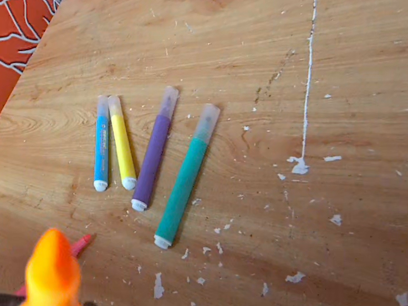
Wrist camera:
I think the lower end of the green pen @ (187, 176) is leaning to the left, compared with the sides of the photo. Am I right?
Yes.

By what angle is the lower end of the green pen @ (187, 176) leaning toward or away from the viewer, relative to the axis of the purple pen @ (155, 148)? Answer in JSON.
{"direction": "away", "degrees": 5}

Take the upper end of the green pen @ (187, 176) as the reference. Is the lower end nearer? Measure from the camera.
Yes.

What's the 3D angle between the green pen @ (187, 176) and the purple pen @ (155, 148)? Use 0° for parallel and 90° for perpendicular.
9 degrees.

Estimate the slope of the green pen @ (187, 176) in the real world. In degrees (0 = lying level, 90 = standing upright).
1 degree.

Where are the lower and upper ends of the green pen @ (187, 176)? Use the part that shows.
(160, 247) and (214, 105)

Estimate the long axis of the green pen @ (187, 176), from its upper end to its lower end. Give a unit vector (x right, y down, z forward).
x=-0.33, y=0.86, z=-0.39

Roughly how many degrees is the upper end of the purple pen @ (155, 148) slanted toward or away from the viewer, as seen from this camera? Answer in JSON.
{"direction": "away", "degrees": 27}

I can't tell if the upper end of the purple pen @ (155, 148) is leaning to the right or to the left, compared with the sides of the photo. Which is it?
Right.

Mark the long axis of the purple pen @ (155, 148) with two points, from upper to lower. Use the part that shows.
(172, 87) and (137, 210)

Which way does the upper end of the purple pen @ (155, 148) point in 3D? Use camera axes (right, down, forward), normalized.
x=0.20, y=-0.86, z=0.47

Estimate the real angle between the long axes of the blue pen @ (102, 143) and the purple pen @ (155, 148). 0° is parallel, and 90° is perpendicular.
21 degrees.

